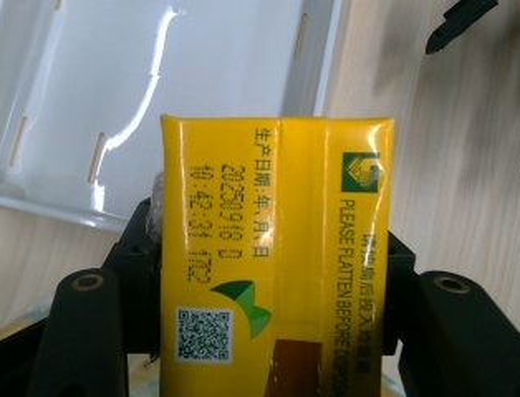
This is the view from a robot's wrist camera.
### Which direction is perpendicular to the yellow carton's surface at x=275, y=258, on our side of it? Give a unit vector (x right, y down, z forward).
[0.15, 0.04, -0.99]

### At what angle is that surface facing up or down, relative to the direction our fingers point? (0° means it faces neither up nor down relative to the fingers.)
15 deg up

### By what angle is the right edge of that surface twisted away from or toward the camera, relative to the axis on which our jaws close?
2 deg away

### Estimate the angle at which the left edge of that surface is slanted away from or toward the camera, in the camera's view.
11 deg toward

